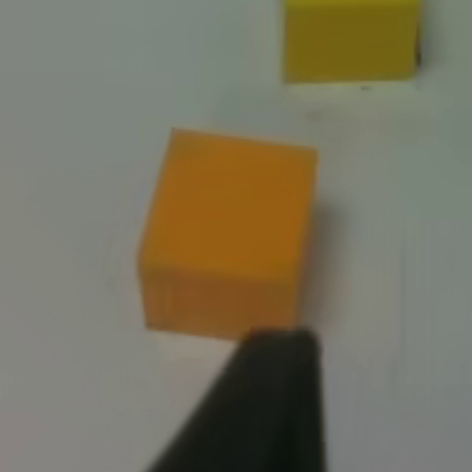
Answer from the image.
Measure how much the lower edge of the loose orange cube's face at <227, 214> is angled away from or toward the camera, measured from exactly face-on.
31 deg toward the camera.
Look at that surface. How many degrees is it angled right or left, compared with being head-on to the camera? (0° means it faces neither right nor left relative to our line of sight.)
2 deg left.
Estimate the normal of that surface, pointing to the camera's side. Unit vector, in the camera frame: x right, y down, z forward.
(-0.03, -0.50, -0.86)
